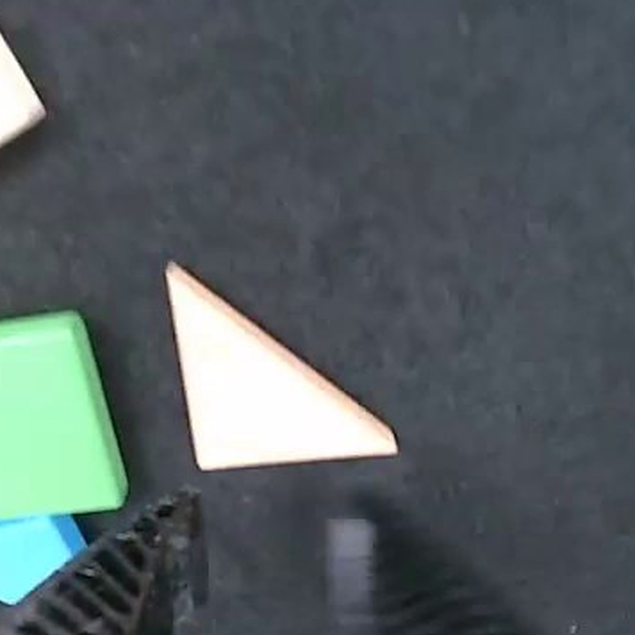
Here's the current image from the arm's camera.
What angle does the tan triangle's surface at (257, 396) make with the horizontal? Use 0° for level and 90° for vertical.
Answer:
2°
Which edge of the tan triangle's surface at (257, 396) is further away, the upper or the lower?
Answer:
Lower
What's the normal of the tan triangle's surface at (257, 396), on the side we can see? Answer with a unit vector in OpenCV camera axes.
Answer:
(0.02, 0.37, -0.93)
